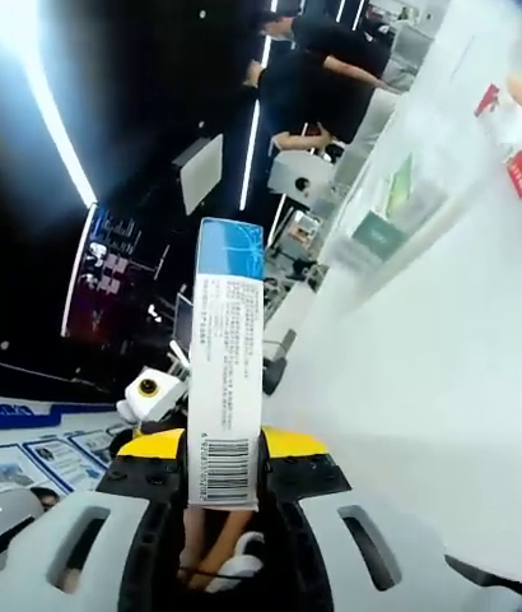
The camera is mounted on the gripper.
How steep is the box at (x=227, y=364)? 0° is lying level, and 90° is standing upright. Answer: 29°
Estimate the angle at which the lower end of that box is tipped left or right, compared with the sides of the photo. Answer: left by 2°
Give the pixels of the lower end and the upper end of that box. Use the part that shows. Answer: (x=221, y=509) and (x=231, y=218)
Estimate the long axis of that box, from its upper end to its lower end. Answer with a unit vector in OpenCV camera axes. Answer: x=0.01, y=0.96, z=-0.30
